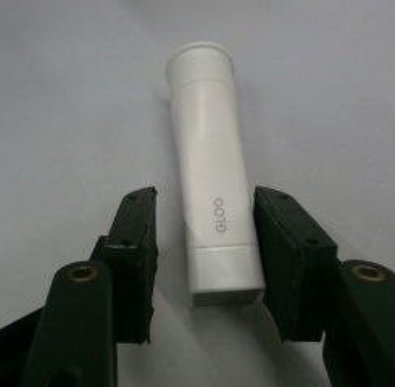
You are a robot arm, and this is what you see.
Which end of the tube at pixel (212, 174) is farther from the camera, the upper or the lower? Upper.
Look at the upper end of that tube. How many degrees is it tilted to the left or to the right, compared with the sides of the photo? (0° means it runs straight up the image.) 6 deg left.
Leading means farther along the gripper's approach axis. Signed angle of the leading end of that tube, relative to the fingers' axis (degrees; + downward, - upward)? -43
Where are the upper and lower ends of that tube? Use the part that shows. (197, 42) and (226, 303)
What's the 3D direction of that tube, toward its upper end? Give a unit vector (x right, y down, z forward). x=-0.07, y=-0.87, z=0.48
